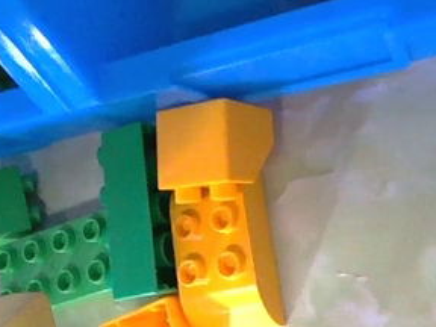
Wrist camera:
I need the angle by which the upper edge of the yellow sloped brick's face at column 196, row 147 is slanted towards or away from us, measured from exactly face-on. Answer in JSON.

{"direction": "away", "degrees": 5}

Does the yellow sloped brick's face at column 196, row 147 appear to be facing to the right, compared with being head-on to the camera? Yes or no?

No

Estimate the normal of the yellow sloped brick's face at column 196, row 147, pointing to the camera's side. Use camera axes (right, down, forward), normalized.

[-0.57, -0.05, -0.82]

